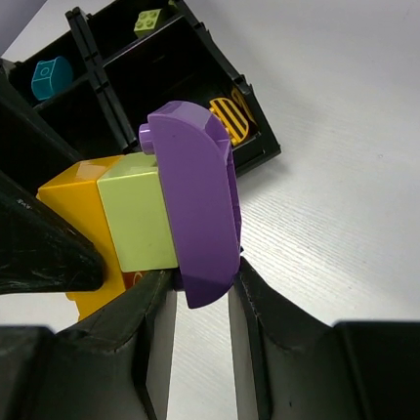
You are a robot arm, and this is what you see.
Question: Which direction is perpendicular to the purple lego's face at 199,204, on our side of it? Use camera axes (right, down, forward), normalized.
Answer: [-0.05, 0.36, -0.93]

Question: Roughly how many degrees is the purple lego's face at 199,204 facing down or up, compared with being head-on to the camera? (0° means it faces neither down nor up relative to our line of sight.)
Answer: down by 20 deg

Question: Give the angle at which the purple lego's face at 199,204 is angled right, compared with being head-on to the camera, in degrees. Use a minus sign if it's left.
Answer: -5

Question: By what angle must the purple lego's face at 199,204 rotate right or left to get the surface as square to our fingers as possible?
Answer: turn it right by 4 deg

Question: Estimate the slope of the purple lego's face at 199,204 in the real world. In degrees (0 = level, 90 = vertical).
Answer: 47 deg

